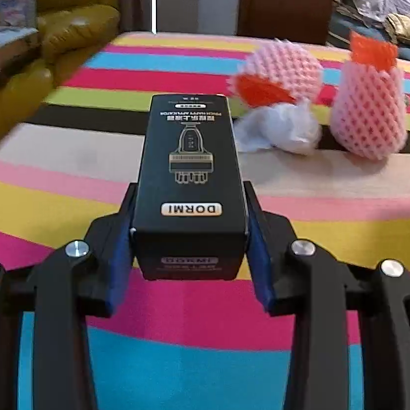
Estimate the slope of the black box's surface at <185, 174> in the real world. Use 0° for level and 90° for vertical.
6 degrees.
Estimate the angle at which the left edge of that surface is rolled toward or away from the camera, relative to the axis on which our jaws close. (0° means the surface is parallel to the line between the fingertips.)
1 degree toward.
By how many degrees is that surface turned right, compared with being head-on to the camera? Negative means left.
1
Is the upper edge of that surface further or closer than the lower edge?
Further.
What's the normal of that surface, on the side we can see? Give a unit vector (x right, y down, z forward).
(0.06, -0.60, -0.79)
